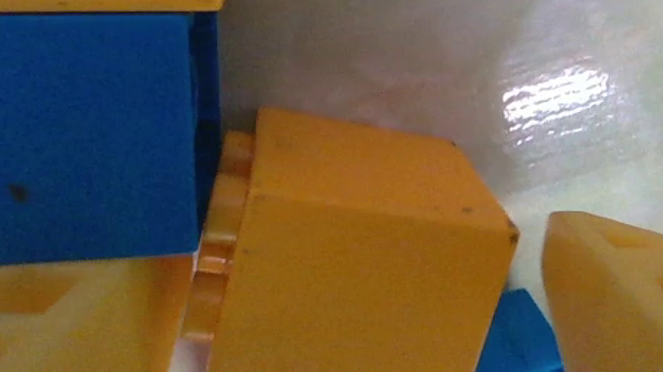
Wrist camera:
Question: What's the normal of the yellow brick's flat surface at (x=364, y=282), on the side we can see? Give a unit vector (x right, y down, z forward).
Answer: [0.08, 0.44, -0.89]

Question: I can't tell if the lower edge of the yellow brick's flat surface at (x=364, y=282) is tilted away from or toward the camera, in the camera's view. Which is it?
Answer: Away.

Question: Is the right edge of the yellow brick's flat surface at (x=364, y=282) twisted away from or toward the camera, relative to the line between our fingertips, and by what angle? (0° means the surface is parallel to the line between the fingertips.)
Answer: Away by 8°.

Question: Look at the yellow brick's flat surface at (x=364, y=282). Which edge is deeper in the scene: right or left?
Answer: Right.

